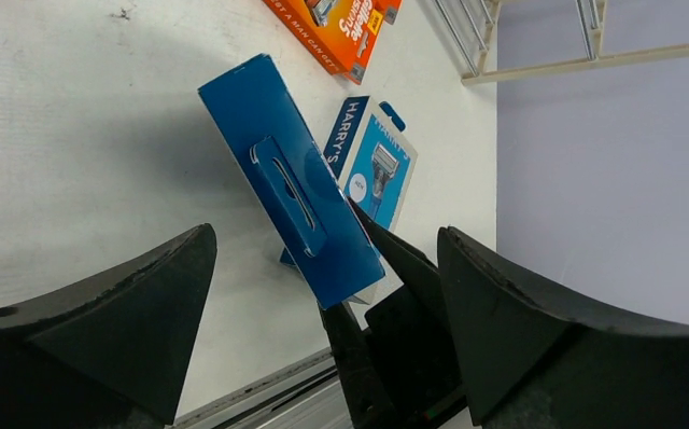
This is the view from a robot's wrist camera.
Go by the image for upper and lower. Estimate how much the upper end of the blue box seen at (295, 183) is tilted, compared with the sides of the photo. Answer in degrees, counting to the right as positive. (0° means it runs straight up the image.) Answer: -30
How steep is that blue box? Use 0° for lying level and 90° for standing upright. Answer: 17°
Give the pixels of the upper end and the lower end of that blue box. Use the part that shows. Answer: (229, 71) and (359, 292)
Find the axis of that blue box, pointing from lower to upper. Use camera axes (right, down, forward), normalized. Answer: x=-0.49, y=-0.85, z=-0.22
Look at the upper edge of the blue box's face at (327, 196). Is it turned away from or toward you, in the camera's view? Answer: toward
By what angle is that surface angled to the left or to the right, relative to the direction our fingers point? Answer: right by 6°
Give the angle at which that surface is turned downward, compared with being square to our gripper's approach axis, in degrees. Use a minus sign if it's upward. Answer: -42
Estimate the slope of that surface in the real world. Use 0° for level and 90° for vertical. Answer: 47°
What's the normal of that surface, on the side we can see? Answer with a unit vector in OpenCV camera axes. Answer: x=0.06, y=0.22, z=-0.97
